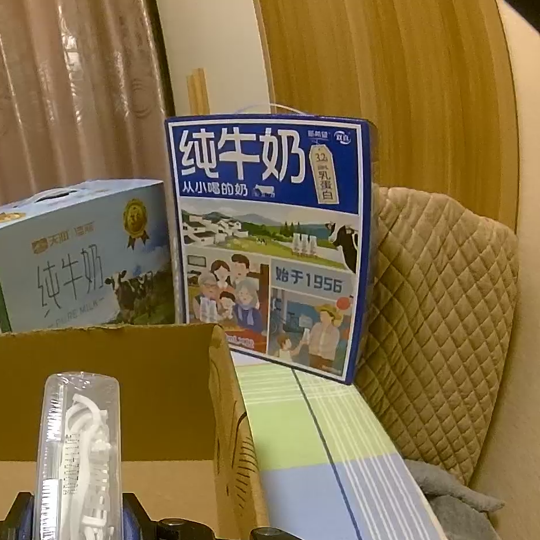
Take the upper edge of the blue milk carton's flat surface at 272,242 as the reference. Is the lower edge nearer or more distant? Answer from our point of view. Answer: More distant.
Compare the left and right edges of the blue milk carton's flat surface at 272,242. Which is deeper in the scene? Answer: The left edge.
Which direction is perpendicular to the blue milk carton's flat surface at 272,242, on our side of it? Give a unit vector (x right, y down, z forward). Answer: [-0.36, 0.27, -0.90]
